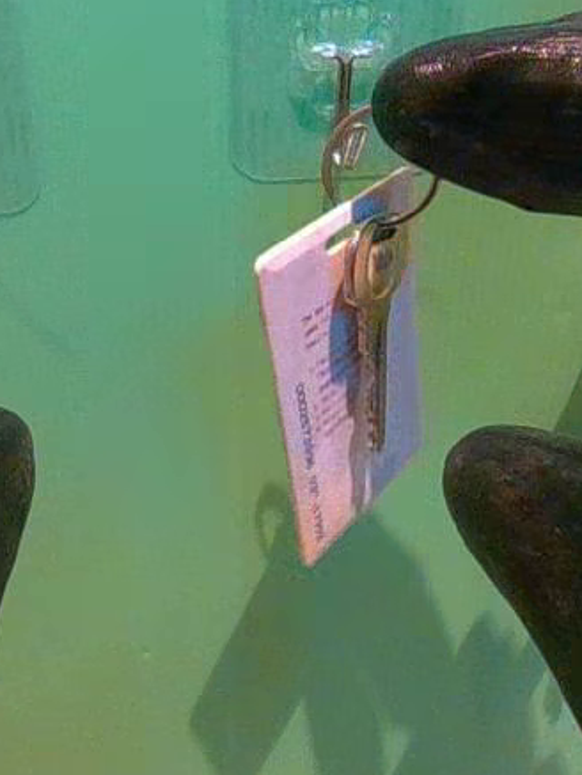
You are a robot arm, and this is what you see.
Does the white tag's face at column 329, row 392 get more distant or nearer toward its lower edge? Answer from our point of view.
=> More distant.
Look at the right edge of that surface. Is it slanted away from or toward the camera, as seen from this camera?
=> Away.
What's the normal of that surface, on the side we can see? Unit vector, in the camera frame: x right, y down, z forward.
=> x=0.76, y=0.28, z=-0.59
